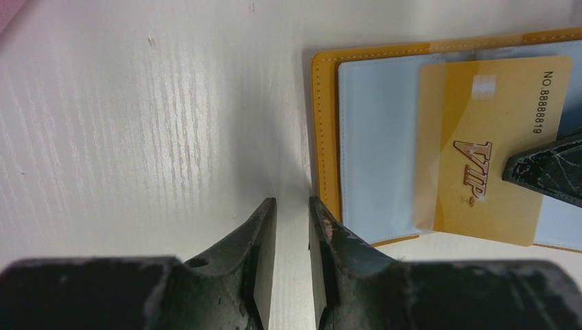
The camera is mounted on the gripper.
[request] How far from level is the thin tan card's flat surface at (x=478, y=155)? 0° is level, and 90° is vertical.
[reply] 40 degrees
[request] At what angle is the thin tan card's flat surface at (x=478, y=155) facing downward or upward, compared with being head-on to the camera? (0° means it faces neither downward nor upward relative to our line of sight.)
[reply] 16 degrees down
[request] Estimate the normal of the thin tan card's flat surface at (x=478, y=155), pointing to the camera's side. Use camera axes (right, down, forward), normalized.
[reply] [-0.52, 0.31, -0.79]
